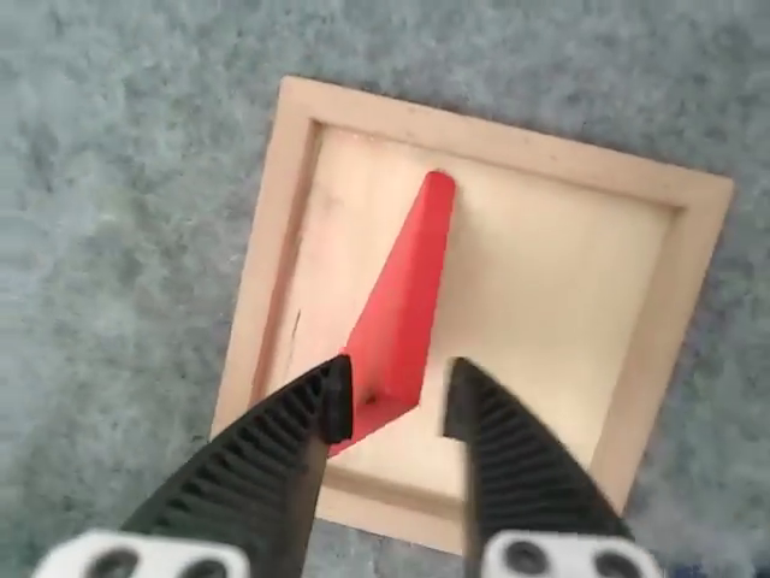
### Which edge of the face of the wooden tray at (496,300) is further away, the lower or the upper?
the lower edge

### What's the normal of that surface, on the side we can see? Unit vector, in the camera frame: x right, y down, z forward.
[-0.12, 0.18, -0.98]

